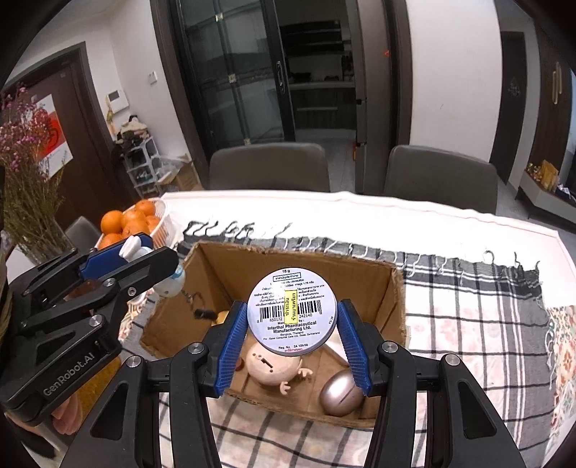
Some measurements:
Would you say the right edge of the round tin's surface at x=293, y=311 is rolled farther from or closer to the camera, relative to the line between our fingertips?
closer

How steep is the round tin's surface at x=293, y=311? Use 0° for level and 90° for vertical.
12°

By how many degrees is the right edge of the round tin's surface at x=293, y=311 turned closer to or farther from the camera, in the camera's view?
9° closer

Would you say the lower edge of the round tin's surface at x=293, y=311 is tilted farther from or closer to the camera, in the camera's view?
closer

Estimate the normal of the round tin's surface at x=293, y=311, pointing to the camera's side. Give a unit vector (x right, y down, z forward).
x=-0.17, y=-0.57, z=-0.81

